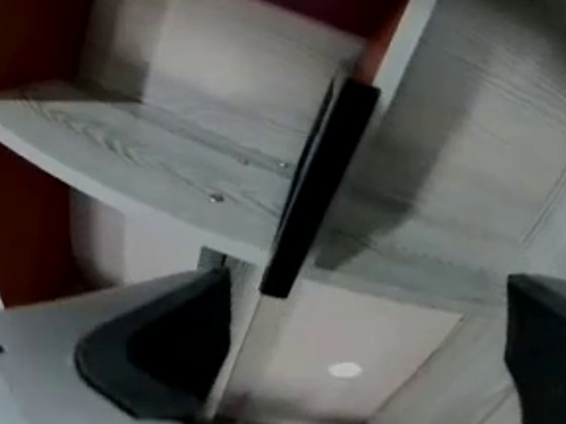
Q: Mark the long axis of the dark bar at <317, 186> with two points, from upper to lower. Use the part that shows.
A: <362, 81> and <271, 298>
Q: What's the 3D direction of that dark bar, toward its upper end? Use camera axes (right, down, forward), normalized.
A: [0.30, -0.79, -0.54]
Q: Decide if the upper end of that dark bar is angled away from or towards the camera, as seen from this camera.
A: Towards.
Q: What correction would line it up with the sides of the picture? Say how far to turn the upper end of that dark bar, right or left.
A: Turn it left by 23°.
